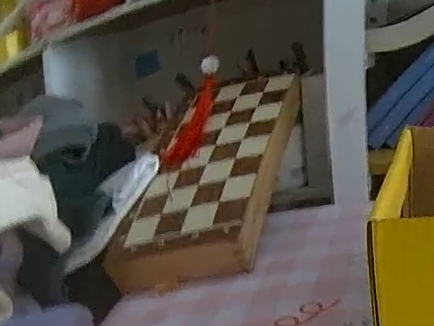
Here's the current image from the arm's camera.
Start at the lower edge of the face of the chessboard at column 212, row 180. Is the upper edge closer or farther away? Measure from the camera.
Farther away.

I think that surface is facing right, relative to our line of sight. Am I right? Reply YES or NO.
NO

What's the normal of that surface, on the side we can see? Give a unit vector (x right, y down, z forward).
(-0.33, -0.77, -0.55)

